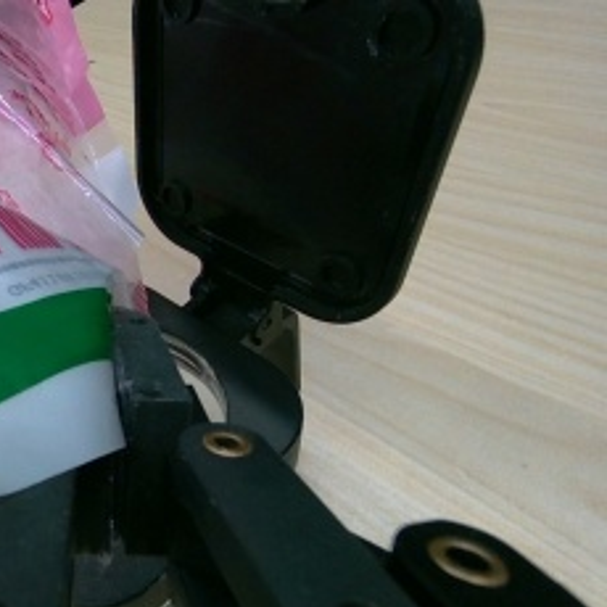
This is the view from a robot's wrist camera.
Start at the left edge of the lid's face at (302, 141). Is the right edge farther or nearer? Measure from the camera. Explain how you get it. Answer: Normal (right, down, forward): (-0.59, 0.46, -0.67)
Result: nearer
